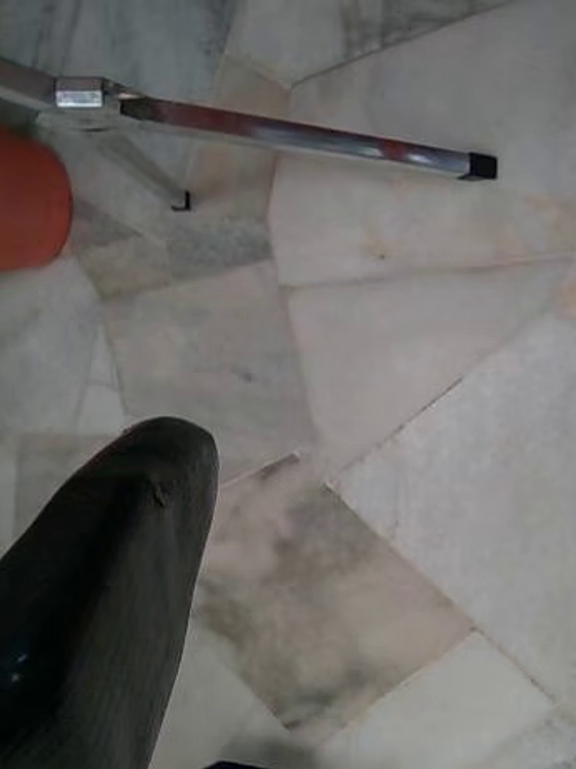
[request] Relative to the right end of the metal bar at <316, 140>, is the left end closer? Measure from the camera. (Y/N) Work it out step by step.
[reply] Ends: left <120, 110>; right <497, 168>
Axis, right to left (right, down, forward): [-0.93, 0.04, -0.36]
Result: Y
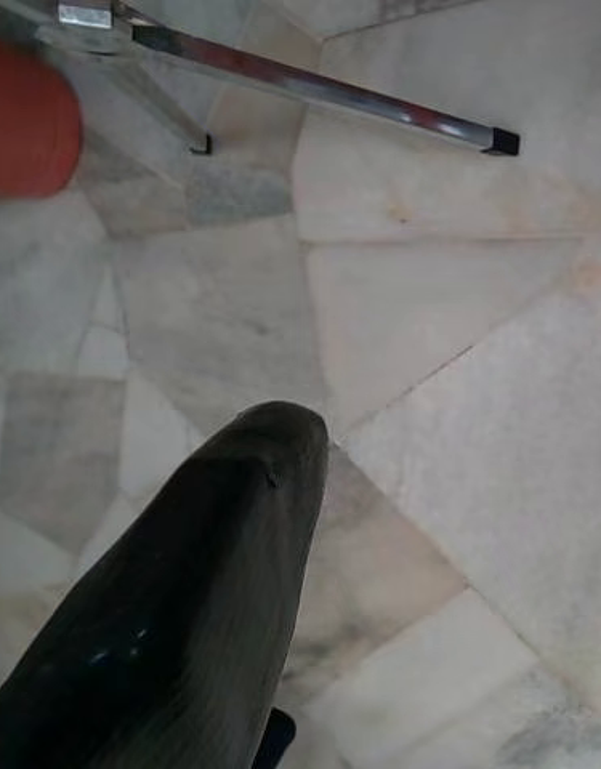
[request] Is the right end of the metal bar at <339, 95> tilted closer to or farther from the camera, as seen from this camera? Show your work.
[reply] Ends: right <520, 146>; left <124, 34>
Axis, left to right (right, down, forward): [0.94, 0.01, 0.34]
Result: farther
